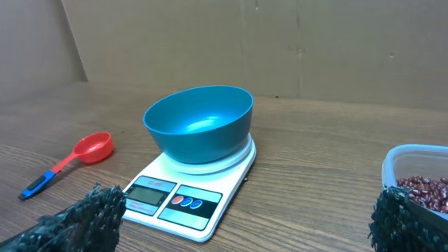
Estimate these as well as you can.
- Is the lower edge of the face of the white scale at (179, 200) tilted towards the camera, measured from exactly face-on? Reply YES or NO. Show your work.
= Normal (right, down, forward): (-0.19, -0.81, -0.56)
Result: YES
